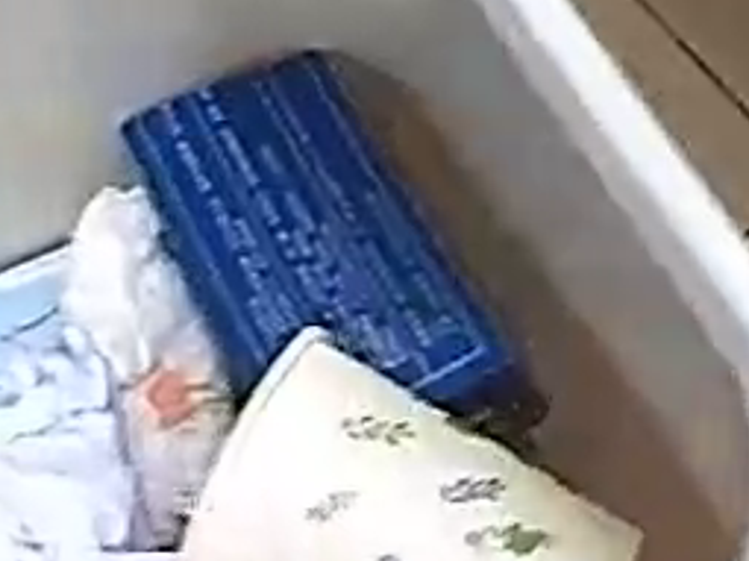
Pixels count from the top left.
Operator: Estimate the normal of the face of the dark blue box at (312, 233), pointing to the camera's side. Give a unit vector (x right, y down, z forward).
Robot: [-0.24, -0.39, -0.89]
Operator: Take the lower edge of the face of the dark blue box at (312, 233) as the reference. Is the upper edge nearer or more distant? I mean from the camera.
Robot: More distant.
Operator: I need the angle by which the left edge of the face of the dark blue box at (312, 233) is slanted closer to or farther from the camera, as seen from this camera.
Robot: 17° farther from the camera.
